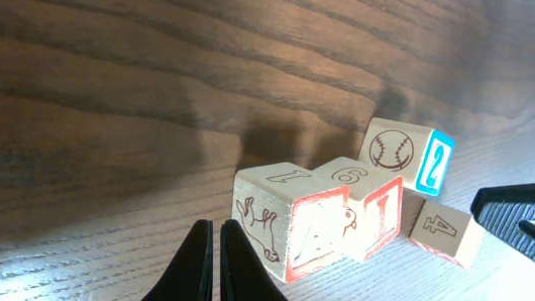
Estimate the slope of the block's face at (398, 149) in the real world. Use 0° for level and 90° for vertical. 88 deg.
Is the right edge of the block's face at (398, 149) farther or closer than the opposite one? Closer.
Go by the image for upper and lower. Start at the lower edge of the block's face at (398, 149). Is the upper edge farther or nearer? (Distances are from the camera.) Farther.
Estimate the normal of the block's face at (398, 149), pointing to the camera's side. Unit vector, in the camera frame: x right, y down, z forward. [-0.69, -0.21, -0.69]
